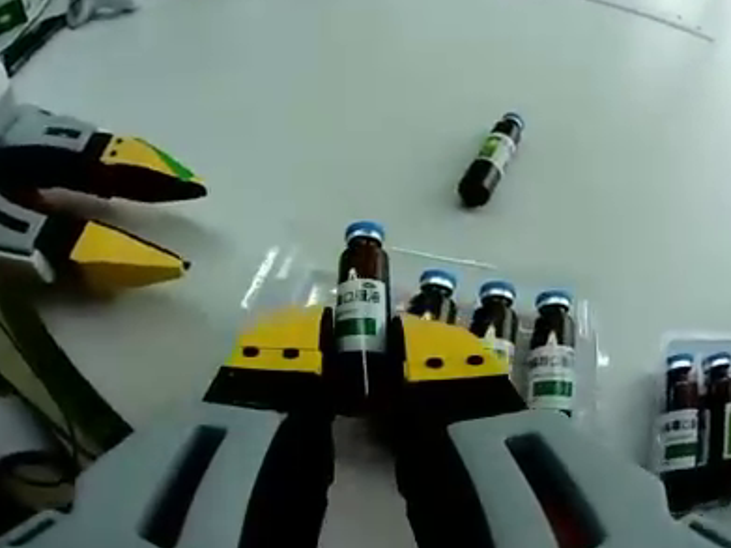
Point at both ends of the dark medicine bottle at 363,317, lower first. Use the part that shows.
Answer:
359,413 and 367,221
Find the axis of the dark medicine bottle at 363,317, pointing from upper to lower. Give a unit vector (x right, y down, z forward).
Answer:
[-0.04, 0.83, -0.55]
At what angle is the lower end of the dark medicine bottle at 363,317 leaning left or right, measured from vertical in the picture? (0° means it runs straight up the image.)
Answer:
2 degrees left
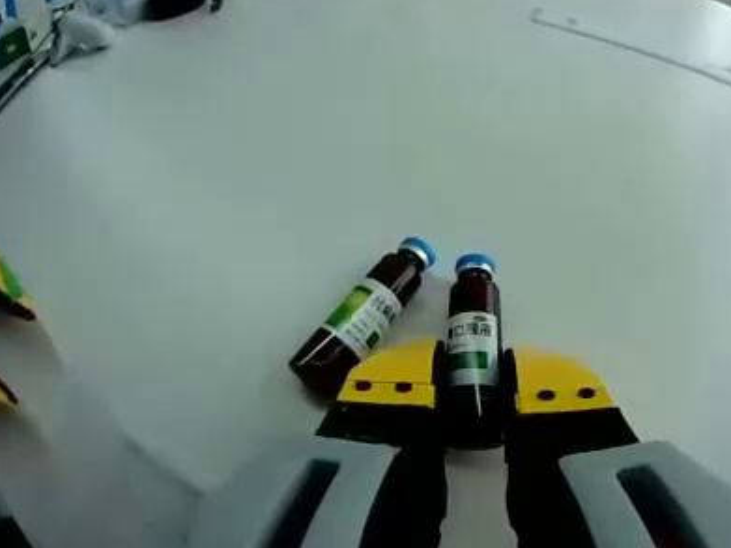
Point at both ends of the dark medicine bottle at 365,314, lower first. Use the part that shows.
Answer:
305,385 and 426,243
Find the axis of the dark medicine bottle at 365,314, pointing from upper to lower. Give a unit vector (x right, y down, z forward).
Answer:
[-0.63, 0.68, -0.38]
